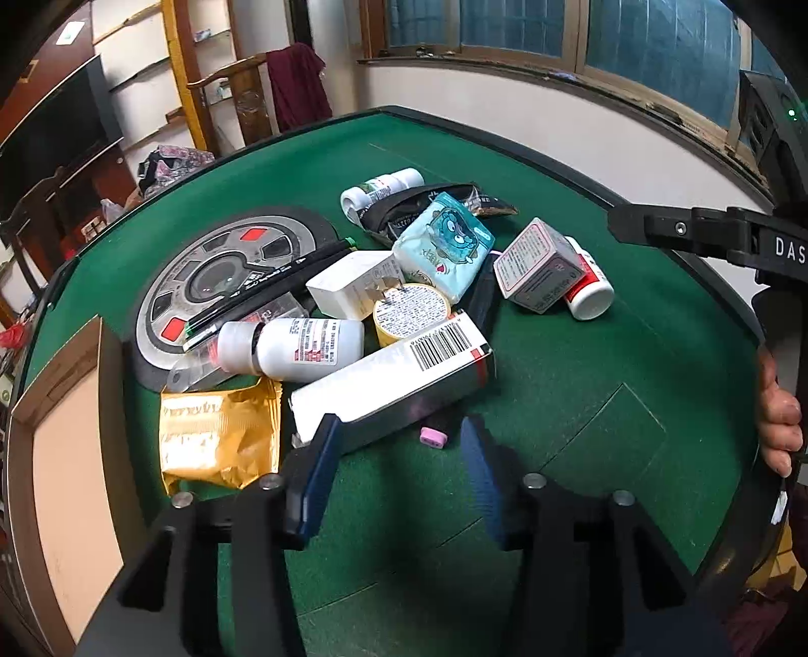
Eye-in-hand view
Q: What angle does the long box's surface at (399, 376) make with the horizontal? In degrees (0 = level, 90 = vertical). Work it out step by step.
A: Normal (right, down, forward): [-0.09, -0.59, -0.80]
Up: [-0.05, -0.61, -0.79]
Result: 3°.
